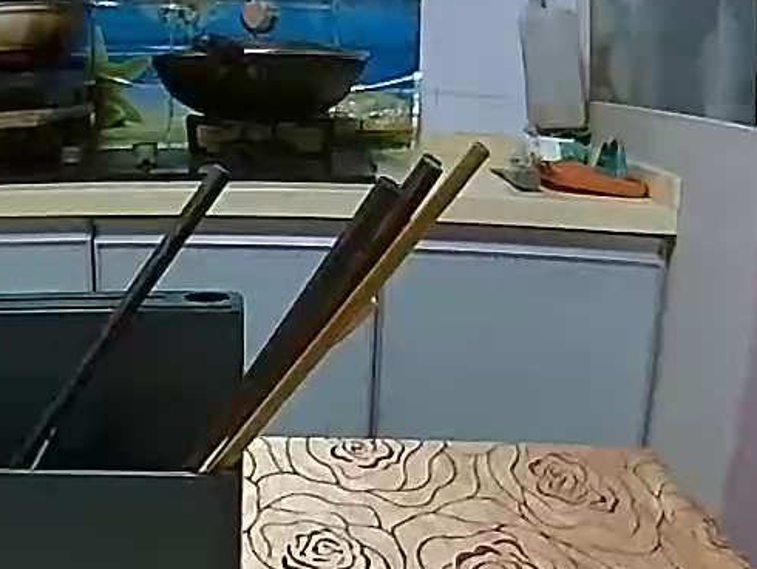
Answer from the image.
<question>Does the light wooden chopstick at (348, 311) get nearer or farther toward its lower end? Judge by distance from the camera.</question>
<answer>Farther.</answer>
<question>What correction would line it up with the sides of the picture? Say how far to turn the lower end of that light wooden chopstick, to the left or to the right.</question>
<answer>Turn it to the right by 40 degrees.</answer>
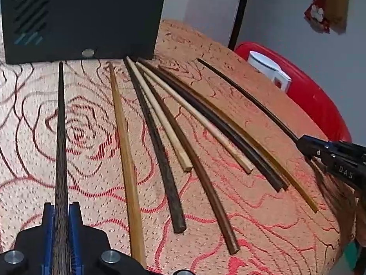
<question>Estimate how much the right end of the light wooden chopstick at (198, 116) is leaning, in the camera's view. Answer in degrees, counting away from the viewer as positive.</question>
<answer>-31</answer>
